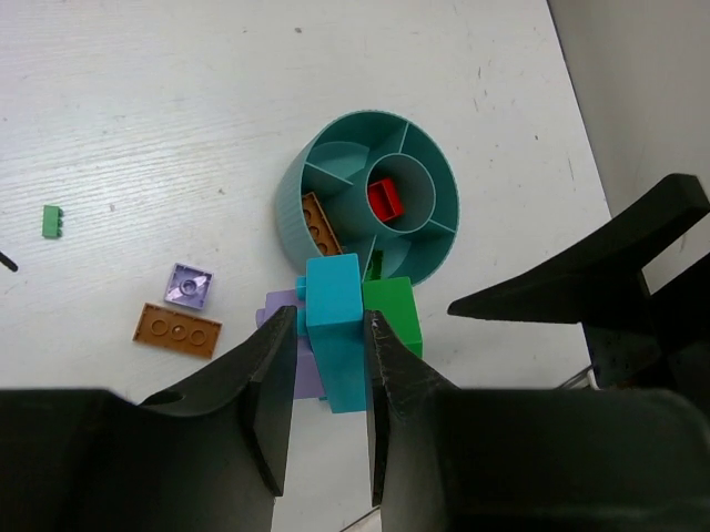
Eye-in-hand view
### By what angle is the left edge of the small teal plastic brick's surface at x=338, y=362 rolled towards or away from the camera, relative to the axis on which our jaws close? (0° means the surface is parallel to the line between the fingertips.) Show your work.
Normal (right, down, forward): x=0.09, y=0.71, z=-0.69
Line between the fingertips: x=1.00, y=0.00, z=0.01
Result: 5 deg towards the camera

